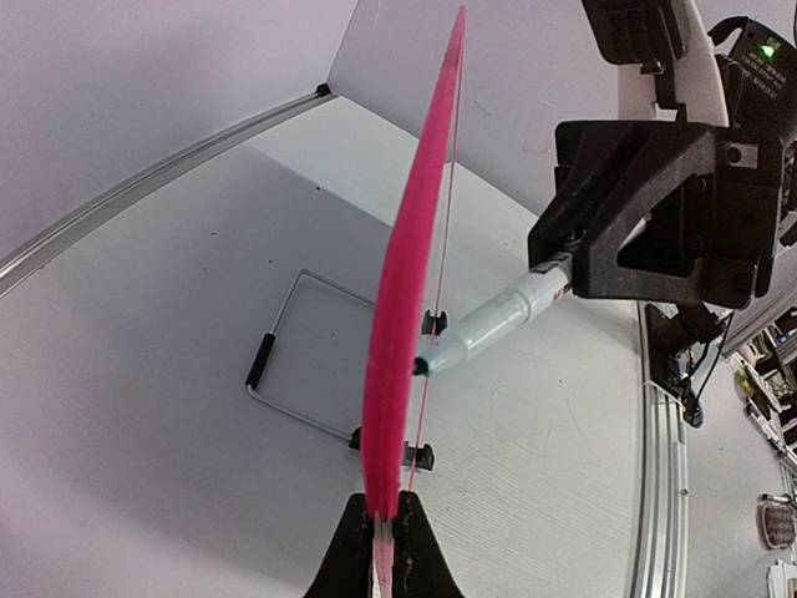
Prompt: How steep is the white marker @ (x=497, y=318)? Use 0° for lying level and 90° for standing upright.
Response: 16 degrees.

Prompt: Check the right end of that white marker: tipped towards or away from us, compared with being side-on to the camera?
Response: Away from us.

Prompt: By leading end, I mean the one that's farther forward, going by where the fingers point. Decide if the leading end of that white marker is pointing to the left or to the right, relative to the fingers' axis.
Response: To the right.

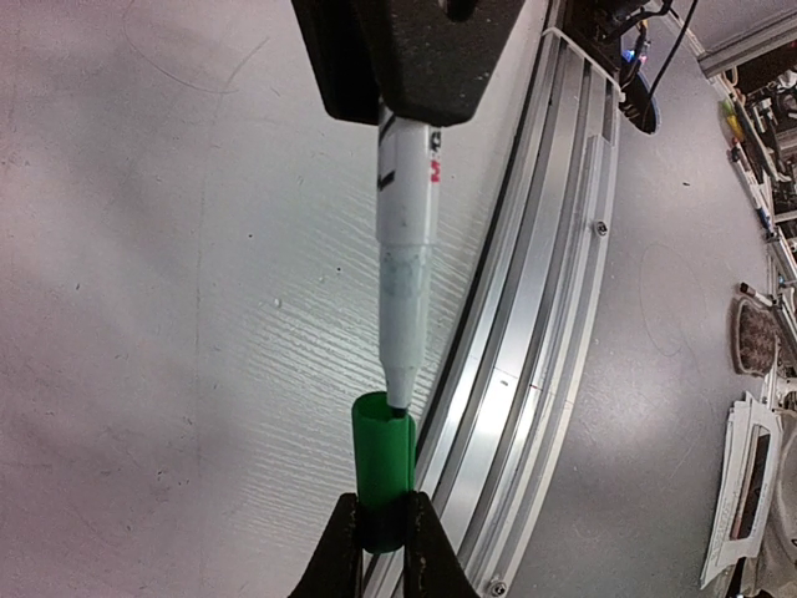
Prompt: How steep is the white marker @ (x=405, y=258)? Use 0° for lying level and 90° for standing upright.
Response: 26 degrees.

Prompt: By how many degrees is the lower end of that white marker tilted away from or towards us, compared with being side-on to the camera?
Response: 17 degrees away from us.

